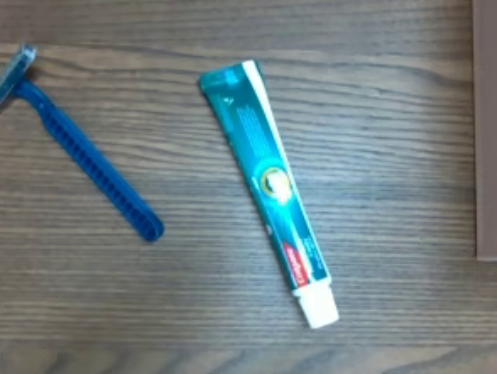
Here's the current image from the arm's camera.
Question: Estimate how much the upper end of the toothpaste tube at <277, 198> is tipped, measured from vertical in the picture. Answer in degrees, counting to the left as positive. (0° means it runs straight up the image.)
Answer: 21

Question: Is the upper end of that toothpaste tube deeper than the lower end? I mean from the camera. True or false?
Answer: True

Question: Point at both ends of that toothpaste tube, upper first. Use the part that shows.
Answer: <226, 66> and <326, 325>

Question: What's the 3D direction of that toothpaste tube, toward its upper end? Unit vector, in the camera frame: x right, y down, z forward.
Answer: x=-0.35, y=-0.92, z=0.17

